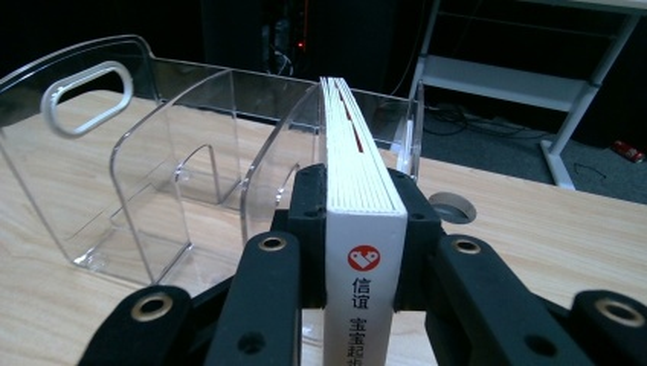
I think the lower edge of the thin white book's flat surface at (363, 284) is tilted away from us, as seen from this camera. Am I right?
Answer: Yes
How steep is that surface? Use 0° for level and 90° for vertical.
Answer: 74 degrees
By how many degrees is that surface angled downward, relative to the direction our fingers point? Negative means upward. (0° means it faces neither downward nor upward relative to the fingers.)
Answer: 4
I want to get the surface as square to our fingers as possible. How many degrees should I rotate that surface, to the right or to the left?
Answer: 0 degrees
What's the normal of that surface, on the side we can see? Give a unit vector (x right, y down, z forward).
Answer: (0.01, 0.37, -0.93)
